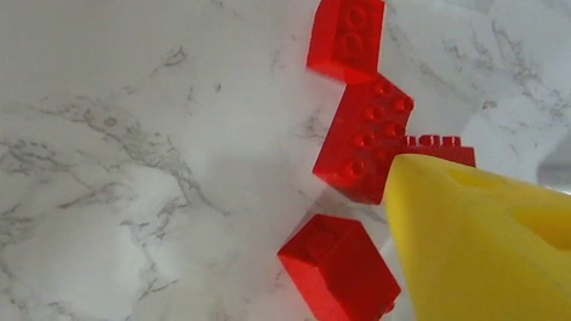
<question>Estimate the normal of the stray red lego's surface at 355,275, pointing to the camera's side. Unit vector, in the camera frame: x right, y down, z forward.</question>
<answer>(0.57, -0.02, -0.82)</answer>
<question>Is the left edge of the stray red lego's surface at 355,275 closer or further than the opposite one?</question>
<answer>Closer.</answer>
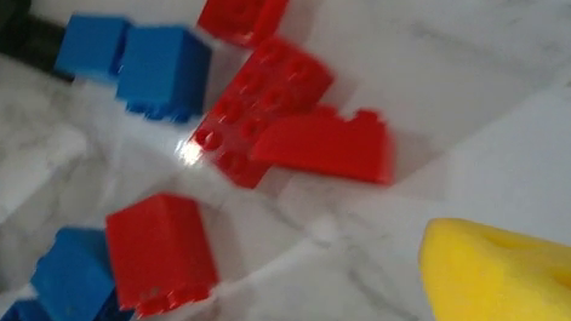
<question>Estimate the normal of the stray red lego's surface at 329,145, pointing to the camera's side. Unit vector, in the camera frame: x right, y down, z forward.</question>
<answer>(-0.28, -0.12, -0.95)</answer>
